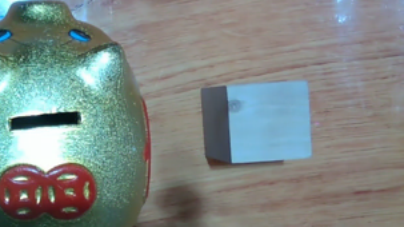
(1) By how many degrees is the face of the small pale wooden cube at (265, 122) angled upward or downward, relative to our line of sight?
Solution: 1° down
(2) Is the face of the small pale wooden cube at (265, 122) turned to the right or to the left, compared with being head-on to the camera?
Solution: right
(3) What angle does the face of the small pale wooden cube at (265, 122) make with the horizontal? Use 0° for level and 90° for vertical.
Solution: 1°
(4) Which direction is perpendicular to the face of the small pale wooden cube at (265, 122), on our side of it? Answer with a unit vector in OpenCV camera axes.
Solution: (0.33, 0.01, -0.94)
